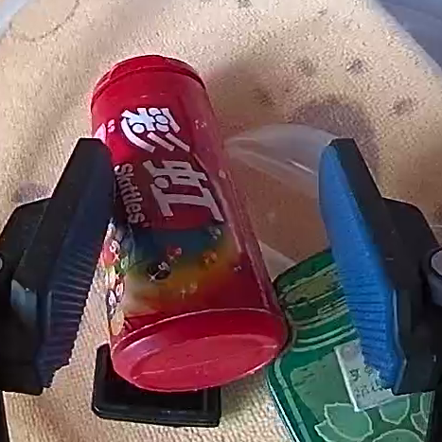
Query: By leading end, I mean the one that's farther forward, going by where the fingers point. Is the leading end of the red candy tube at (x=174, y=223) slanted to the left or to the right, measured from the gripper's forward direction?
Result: to the left
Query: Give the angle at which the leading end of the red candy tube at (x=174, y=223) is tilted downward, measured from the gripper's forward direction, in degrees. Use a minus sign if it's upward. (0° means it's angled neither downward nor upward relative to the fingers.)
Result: -17
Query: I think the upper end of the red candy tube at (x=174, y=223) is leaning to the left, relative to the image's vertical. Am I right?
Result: yes
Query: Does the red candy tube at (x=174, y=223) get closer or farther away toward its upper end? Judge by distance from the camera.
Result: farther away
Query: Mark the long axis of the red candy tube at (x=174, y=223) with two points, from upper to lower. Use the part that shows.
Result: (x=146, y=55) and (x=207, y=388)
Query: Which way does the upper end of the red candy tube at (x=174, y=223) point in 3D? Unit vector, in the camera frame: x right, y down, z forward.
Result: x=-0.19, y=-0.78, z=0.59
